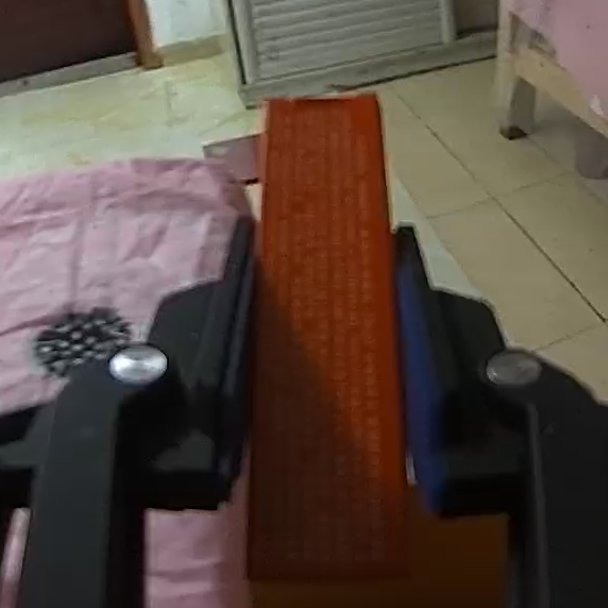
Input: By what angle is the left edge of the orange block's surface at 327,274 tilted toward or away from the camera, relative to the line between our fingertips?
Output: 2 deg away from the camera
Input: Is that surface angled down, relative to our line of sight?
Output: no
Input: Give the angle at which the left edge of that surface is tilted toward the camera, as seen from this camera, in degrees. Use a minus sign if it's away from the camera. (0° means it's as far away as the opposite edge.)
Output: -2
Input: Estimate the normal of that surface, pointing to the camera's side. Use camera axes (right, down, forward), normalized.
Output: (-0.06, -0.40, -0.91)
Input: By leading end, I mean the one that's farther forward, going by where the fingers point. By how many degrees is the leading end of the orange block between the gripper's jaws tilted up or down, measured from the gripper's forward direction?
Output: 31 deg up
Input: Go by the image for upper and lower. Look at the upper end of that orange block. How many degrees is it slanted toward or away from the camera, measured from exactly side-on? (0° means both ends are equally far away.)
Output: 26 deg away from the camera
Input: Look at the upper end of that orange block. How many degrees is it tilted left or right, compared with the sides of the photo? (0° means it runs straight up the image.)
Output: 1 deg right
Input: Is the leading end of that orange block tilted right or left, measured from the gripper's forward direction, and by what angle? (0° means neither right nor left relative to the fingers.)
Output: 1 deg right
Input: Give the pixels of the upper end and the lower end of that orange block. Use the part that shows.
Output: 327,95 and 322,580
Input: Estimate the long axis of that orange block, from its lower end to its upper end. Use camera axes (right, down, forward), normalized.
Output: (0.03, -0.91, 0.42)
